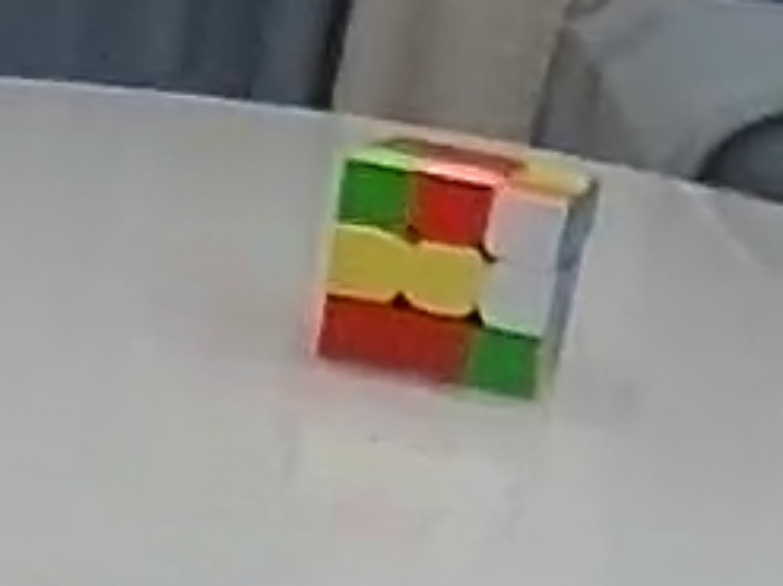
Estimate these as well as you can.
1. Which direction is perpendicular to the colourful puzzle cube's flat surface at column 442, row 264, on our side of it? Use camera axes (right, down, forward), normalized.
x=-0.11, y=0.12, z=-0.99
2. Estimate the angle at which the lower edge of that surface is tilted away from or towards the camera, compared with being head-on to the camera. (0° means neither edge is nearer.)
Away from the camera by 6°
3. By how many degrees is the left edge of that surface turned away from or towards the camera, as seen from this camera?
Away from the camera by 5°
